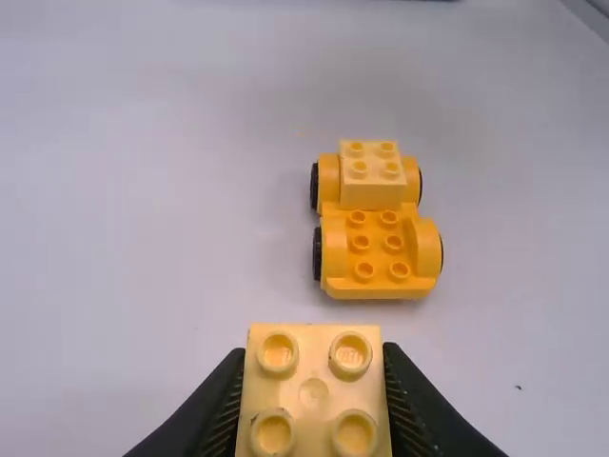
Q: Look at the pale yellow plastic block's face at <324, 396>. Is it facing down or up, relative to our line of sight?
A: up
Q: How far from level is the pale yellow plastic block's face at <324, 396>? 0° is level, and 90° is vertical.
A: 6°
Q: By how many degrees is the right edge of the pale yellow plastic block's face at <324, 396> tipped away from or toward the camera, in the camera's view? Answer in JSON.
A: {"direction": "away", "degrees": 2}
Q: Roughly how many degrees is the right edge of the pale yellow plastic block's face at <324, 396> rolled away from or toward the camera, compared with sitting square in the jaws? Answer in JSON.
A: {"direction": "away", "degrees": 1}
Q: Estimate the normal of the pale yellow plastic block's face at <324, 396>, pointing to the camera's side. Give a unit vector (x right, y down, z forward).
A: x=0.00, y=-0.55, z=-0.84
